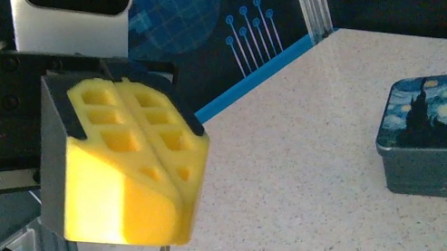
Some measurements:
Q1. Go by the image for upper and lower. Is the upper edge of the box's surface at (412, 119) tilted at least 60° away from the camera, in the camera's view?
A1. no

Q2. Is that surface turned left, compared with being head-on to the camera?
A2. yes

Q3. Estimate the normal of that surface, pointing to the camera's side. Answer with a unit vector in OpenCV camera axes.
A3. (-0.38, -0.76, -0.52)

